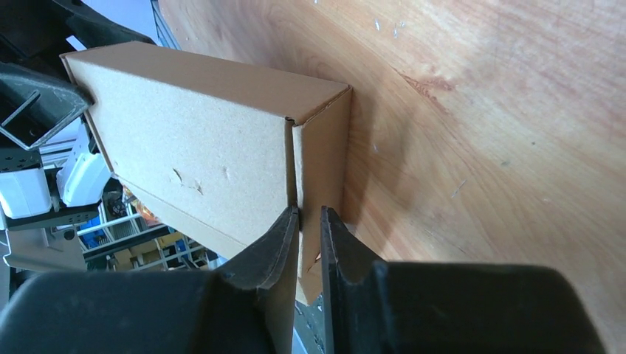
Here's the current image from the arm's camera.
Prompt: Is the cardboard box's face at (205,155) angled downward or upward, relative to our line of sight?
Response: downward

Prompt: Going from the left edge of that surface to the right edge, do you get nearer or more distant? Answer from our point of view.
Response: nearer

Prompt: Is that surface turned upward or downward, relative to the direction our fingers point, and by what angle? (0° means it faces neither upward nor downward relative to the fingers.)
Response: 16 deg upward

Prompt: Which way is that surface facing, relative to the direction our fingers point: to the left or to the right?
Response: to the left

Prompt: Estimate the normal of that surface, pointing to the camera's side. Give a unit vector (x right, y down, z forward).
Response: [-0.52, 0.49, -0.70]

